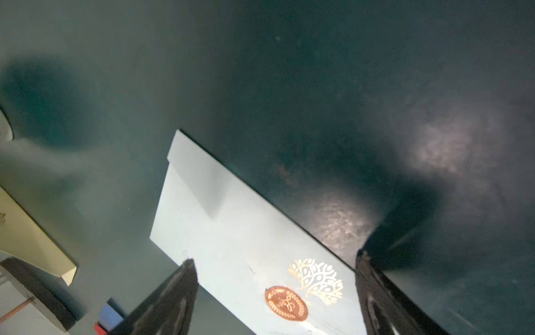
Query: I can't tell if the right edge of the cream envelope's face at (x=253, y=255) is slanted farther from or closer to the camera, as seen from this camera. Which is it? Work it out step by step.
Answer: Normal (right, down, forward): x=-0.41, y=0.38, z=-0.83
Result: closer
